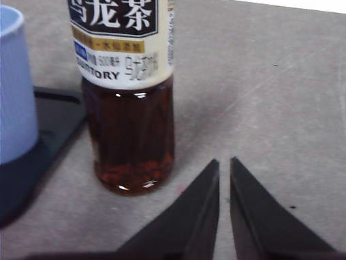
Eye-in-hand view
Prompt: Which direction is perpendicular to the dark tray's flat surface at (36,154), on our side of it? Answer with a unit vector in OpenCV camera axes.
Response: [-0.04, -0.77, -0.64]

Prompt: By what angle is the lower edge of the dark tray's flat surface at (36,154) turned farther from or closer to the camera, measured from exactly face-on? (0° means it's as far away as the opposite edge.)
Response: closer by 49°

